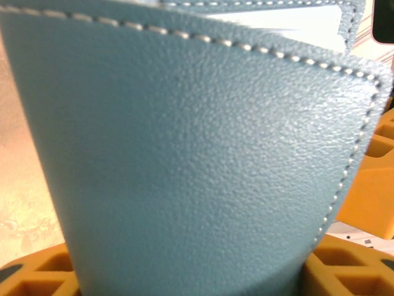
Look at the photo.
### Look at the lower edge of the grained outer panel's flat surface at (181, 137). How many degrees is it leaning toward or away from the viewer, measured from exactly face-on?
11° away

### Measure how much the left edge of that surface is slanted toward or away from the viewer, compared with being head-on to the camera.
2° toward

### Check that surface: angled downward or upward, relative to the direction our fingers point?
up

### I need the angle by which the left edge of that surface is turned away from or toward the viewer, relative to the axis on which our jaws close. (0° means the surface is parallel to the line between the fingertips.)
5° toward

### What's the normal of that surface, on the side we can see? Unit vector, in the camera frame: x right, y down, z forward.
x=0.09, y=0.24, z=-0.97

